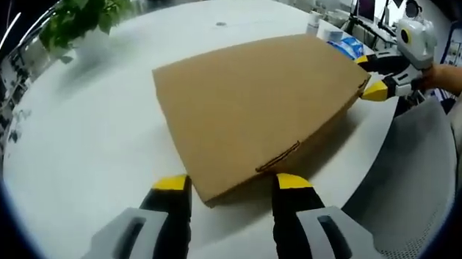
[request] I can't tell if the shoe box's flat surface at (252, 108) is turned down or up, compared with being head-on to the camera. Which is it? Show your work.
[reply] Normal (right, down, forward): x=0.02, y=-0.54, z=-0.84
Result: up
